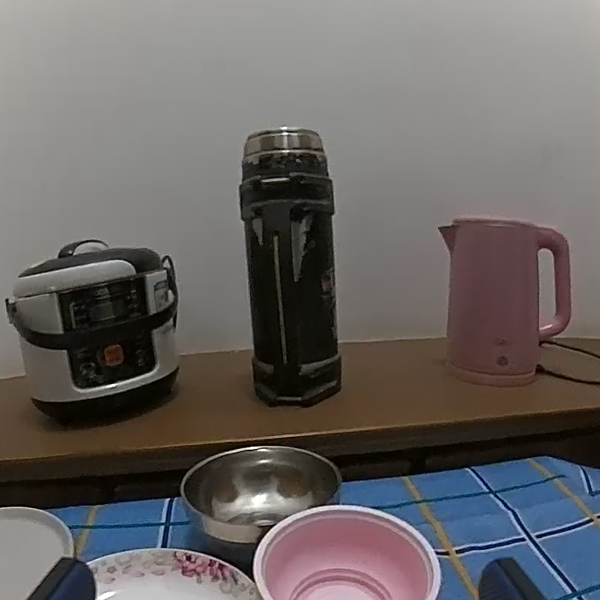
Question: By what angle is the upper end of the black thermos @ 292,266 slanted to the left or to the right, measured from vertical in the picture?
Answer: 4 degrees left

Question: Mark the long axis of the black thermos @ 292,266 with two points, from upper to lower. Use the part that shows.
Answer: 282,128 and 302,406

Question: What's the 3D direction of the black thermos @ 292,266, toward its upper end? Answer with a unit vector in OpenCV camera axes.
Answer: [-0.06, -0.99, -0.11]

